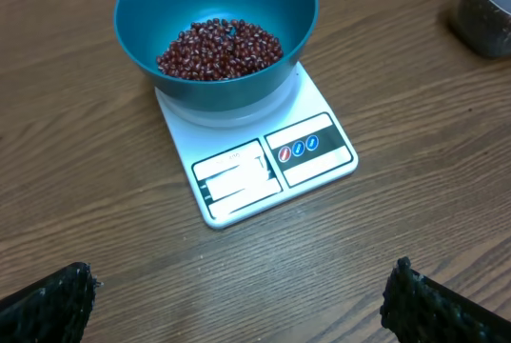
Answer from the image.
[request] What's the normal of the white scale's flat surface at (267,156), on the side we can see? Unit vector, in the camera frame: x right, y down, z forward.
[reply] x=0.04, y=-0.32, z=-0.95
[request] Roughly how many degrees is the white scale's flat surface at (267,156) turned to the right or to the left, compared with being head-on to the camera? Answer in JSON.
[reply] {"direction": "right", "degrees": 4}
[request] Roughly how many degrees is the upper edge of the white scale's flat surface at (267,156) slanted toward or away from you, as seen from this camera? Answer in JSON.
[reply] {"direction": "away", "degrees": 21}
